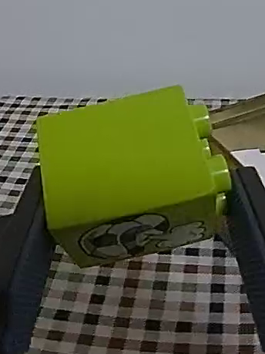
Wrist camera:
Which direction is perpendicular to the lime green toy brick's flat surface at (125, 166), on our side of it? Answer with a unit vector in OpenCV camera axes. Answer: (-0.10, -0.37, -0.93)
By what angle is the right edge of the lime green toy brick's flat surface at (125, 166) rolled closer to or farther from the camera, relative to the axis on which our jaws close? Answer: 5 degrees closer to the camera
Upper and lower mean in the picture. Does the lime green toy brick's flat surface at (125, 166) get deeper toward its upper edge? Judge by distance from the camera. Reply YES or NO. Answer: YES
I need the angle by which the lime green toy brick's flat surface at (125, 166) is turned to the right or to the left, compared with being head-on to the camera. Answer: 7 degrees to the left
